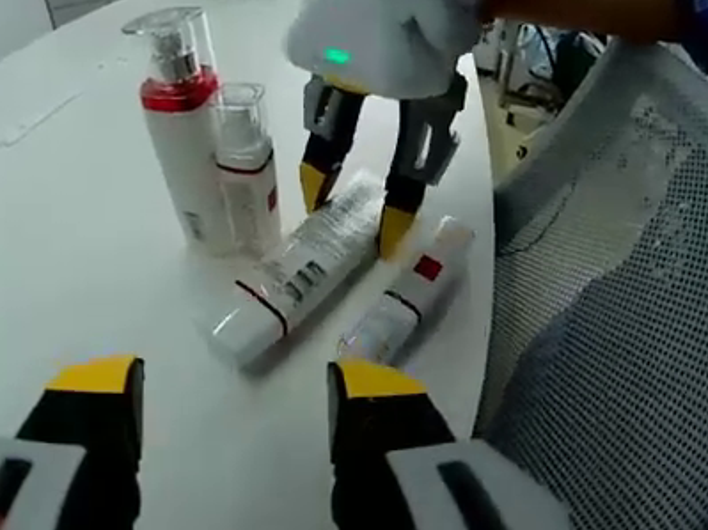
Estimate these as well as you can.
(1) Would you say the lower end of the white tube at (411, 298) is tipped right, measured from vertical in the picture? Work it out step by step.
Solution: Ends: lower (352, 367); upper (464, 225)
Result: no
